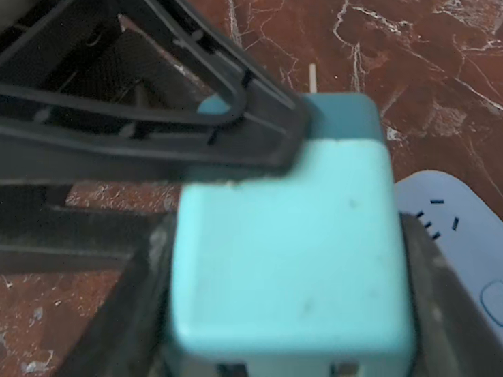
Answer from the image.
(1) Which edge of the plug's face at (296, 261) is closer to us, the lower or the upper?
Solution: the lower edge
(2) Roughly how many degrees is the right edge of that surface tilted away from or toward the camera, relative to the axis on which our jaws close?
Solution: 2 deg toward the camera
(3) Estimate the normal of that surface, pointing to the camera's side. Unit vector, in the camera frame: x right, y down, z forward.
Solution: (-0.08, -0.35, -0.93)
